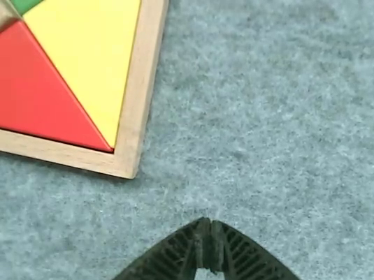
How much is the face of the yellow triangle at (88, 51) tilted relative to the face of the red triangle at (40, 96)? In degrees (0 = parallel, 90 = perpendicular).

1°

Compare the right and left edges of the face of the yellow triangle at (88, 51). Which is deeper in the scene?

left

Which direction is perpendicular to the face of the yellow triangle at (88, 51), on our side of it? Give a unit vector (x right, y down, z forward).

x=-0.10, y=0.07, z=-0.99

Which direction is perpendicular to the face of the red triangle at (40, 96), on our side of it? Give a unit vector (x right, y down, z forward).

x=-0.12, y=0.08, z=-0.99

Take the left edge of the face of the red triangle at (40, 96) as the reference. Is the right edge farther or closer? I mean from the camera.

closer

